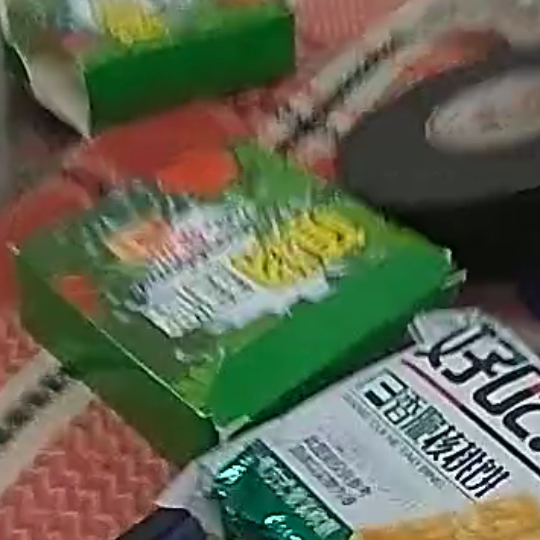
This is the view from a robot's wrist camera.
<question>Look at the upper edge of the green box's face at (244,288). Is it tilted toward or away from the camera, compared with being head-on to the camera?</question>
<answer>away from the camera</answer>
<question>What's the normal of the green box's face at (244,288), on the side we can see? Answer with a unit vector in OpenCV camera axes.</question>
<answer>(-0.05, -0.77, -0.63)</answer>
